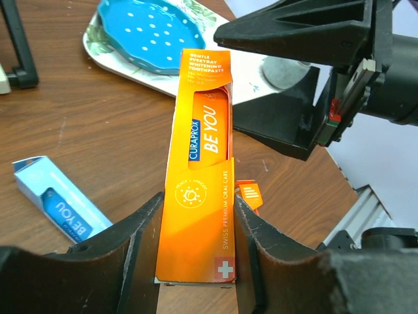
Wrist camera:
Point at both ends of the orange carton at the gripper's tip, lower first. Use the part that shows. x=197, y=284 and x=205, y=49
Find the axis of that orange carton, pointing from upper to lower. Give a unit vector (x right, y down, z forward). [-0.02, 0.87, -0.49]
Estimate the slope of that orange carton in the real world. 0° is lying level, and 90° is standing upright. 0°
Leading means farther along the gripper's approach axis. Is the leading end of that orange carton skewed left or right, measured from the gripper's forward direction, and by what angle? right by 1°
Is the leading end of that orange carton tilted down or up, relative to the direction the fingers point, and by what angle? up by 13°
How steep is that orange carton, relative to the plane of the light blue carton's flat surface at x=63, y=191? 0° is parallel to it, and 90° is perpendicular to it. 0°
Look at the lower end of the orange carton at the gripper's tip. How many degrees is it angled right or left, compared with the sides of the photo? left by 2°
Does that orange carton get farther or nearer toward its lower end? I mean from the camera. nearer
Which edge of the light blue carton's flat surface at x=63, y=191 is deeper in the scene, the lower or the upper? the upper edge
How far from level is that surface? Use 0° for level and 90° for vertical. 1°
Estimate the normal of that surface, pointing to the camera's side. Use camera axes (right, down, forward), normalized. [0.47, -0.43, -0.77]
